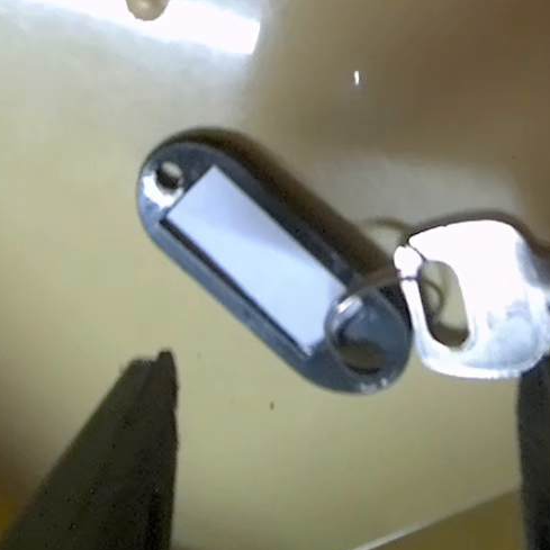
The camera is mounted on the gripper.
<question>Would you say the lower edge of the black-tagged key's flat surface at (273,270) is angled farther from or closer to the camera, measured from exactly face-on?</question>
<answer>farther</answer>
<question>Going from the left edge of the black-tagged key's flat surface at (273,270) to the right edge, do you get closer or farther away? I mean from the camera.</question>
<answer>closer</answer>
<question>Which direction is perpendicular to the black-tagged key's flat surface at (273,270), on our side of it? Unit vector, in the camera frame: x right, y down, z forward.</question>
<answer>[-0.24, 0.63, -0.74]</answer>
